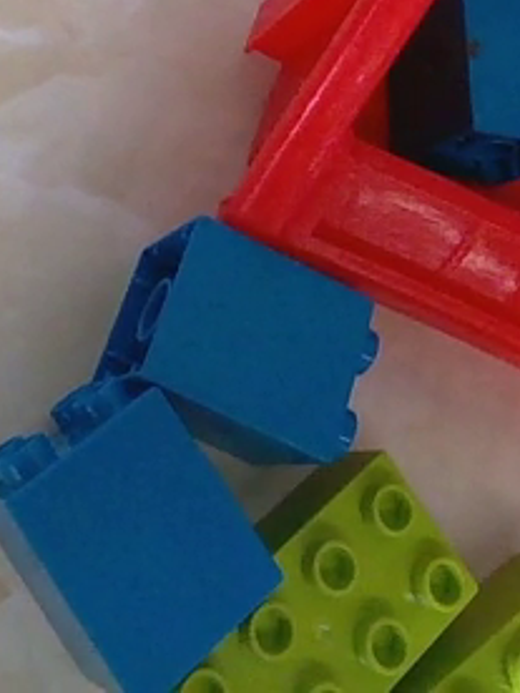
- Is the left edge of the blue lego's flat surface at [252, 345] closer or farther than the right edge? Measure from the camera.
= Closer.
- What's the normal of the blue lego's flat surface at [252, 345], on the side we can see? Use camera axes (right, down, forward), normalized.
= x=0.43, y=-0.12, z=-0.89
